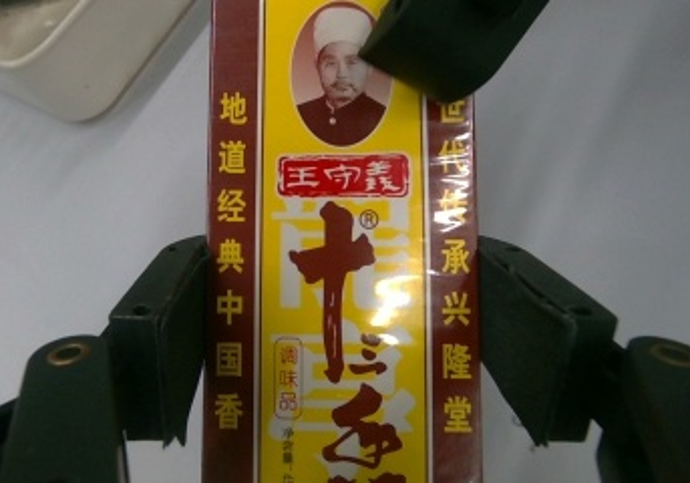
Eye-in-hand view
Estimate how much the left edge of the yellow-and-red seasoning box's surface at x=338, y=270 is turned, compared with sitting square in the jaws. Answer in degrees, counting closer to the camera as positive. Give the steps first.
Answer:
Normal (right, down, forward): x=0.07, y=-0.07, z=-1.00
Line between the fingertips: x=0.99, y=0.00, z=0.12
Result: -3
